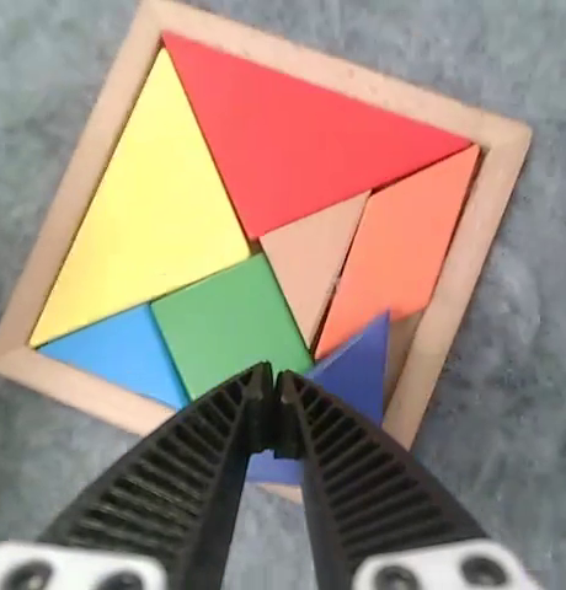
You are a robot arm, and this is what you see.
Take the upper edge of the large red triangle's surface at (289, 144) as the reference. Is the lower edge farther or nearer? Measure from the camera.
Nearer

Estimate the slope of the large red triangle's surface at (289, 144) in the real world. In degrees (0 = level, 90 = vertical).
1 deg

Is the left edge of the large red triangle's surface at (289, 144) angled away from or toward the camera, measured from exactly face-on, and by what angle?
6 deg away

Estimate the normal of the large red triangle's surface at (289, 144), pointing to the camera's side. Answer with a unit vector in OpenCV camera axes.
x=-0.10, y=-0.08, z=-0.99

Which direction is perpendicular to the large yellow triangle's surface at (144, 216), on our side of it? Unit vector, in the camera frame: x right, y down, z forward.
x=-0.11, y=-0.08, z=-0.99

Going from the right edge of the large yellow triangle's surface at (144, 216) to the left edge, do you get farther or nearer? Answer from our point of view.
Farther

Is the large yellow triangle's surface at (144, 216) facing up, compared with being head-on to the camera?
Yes

